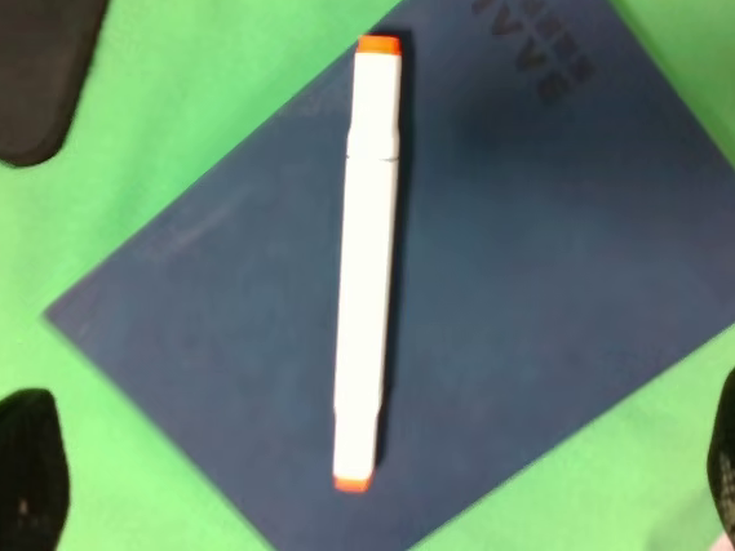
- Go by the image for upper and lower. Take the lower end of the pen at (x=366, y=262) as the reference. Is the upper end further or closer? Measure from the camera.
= closer
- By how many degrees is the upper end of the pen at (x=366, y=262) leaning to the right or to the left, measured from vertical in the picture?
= 4° right
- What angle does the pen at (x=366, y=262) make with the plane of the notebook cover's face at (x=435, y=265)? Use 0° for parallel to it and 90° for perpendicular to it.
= 0°
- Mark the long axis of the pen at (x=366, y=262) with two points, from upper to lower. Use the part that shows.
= (x=380, y=35) and (x=352, y=492)
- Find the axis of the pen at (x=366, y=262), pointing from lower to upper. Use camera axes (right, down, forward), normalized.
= (0.06, -0.96, -0.27)
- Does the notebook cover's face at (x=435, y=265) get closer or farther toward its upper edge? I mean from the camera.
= closer
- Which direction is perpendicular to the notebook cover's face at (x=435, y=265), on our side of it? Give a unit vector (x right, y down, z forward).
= (-0.03, 0.27, -0.96)
